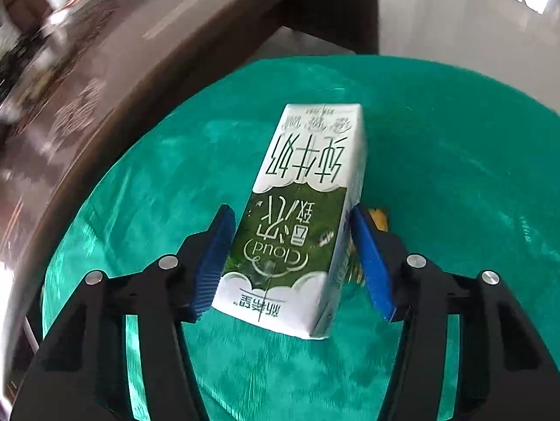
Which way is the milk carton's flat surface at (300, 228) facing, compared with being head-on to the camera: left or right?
left
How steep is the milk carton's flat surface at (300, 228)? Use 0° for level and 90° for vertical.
8°
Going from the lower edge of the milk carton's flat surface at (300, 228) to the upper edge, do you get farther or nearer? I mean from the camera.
farther
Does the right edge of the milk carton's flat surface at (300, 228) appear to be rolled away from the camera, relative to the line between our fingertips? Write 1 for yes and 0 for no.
0
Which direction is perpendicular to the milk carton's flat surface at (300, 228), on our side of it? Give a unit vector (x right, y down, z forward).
(-0.30, -0.33, -0.90)
